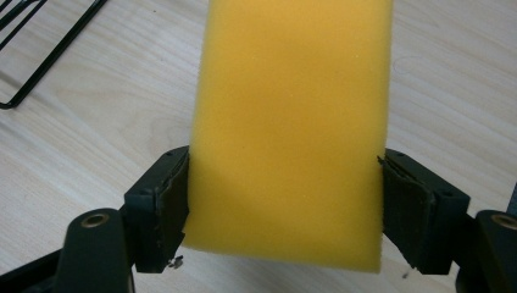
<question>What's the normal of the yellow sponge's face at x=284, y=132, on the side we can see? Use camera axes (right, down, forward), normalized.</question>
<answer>[-0.05, -0.06, -1.00]</answer>
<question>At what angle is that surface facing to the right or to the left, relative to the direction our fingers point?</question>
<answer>4 deg to the left.</answer>
